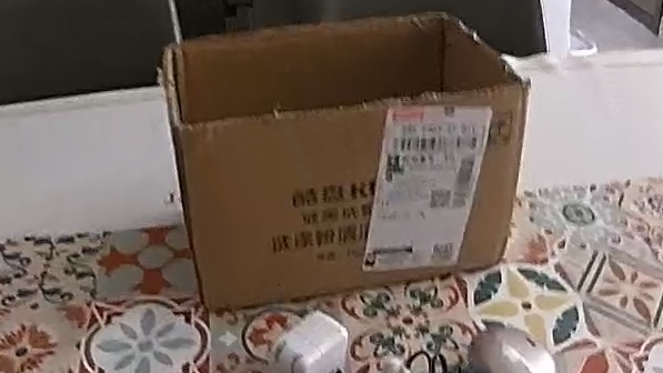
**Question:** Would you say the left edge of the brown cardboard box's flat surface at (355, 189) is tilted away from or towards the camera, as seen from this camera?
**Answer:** towards the camera

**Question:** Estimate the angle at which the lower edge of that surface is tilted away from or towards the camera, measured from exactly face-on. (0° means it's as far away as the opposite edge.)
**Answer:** away from the camera by 33°

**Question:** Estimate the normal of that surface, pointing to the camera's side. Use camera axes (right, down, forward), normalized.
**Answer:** x=0.19, y=0.53, z=-0.83

